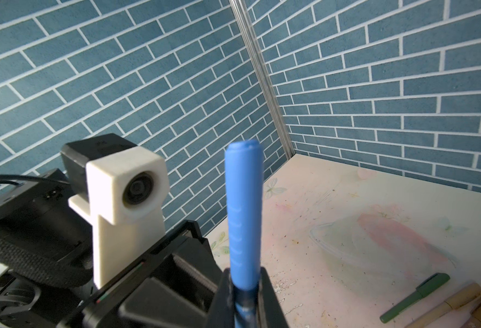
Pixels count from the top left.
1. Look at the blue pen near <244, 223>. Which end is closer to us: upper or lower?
Upper
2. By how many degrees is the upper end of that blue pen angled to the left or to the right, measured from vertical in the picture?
Left by 1°
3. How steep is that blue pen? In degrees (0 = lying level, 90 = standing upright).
63°
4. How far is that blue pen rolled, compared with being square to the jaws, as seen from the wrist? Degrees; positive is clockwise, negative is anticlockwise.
-1
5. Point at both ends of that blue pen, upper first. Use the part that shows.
<243, 140> and <245, 327>
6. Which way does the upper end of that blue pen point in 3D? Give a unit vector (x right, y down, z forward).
[-0.01, -0.95, -0.32]
